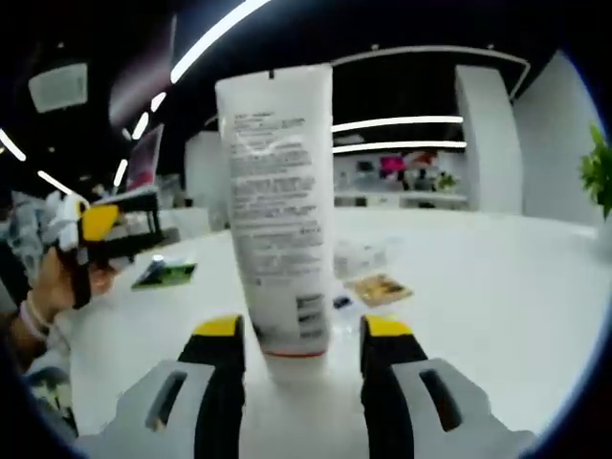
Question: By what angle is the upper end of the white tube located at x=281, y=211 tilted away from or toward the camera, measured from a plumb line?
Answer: 1° away

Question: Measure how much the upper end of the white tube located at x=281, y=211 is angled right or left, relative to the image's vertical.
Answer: 5° left

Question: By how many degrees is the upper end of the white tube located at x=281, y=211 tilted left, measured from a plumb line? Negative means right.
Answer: 0

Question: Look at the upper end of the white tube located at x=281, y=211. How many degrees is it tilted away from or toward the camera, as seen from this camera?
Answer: 10° toward

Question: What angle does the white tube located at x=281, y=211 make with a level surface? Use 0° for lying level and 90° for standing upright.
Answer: 89°

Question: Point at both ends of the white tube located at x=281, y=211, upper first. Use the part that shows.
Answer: x=273, y=65 and x=297, y=357

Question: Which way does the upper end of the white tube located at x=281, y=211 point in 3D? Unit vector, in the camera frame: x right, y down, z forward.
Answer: x=-0.07, y=-0.98, z=-0.20

